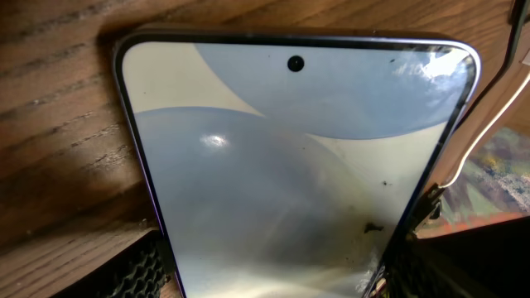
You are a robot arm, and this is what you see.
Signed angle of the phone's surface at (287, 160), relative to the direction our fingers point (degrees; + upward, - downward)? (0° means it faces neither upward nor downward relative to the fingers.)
-7
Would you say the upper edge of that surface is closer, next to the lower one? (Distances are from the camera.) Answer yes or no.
yes
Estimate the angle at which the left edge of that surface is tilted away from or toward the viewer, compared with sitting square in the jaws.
away by 2°
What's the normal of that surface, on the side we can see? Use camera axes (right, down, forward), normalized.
(-0.03, 0.54, -0.84)
